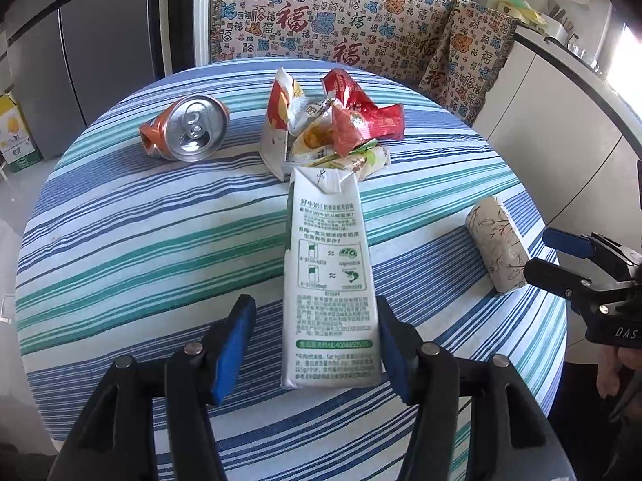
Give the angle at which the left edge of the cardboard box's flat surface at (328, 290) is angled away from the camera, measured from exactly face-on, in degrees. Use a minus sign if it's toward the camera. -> -12
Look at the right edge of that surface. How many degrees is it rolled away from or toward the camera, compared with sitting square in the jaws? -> away from the camera by 7 degrees
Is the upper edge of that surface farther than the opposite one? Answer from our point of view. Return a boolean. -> true
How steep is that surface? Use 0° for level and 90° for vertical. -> 2 degrees
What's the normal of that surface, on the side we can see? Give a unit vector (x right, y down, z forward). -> [0.16, -0.51, -0.85]
